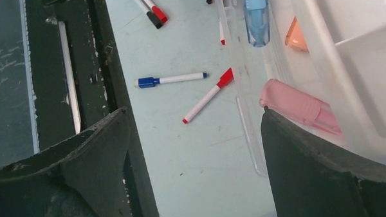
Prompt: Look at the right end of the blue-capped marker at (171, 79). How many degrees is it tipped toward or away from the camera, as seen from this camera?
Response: toward by 9 deg

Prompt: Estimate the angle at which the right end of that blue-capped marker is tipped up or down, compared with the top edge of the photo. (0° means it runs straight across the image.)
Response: up by 7 deg

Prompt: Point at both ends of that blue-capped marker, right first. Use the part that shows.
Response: (207, 74) and (134, 84)

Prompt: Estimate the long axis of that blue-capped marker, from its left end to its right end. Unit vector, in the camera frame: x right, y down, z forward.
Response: [0.99, -0.12, -0.09]

